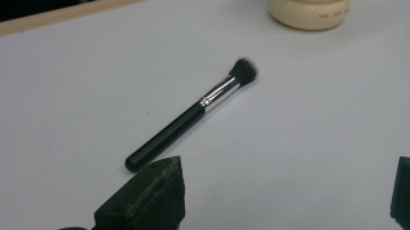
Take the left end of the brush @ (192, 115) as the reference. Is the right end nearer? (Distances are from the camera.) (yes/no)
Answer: no
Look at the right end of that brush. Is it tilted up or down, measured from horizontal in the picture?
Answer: up
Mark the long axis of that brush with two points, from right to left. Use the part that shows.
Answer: (253, 65) and (128, 169)
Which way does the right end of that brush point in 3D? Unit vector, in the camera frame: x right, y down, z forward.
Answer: x=0.64, y=-0.55, z=0.54
